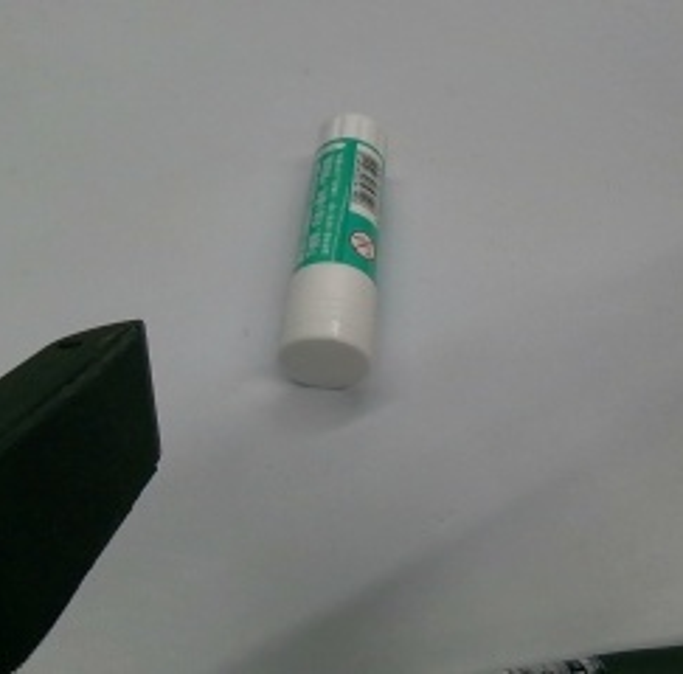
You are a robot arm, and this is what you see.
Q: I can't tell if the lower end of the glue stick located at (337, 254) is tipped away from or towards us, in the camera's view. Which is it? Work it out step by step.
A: Ends: lower (319, 386); upper (357, 115)
Axis, upper to lower (right, down, forward): (-0.10, 0.83, -0.54)
Result: Towards us.
